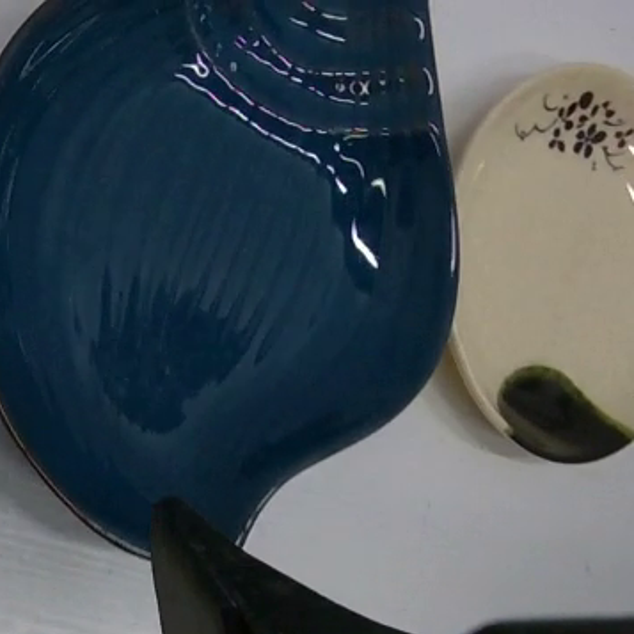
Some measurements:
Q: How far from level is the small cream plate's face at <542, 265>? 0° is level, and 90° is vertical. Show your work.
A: Normal (right, down, forward): (0.65, -0.07, -0.76)
Up: (0.64, -0.07, -0.76)
Result: 0°
